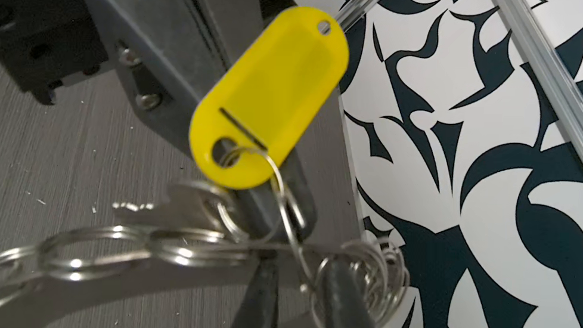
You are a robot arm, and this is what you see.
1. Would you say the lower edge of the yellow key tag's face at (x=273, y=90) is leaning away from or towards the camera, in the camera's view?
Towards.
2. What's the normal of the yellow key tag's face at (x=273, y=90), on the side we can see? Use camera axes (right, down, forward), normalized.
(0.30, -0.08, -0.95)
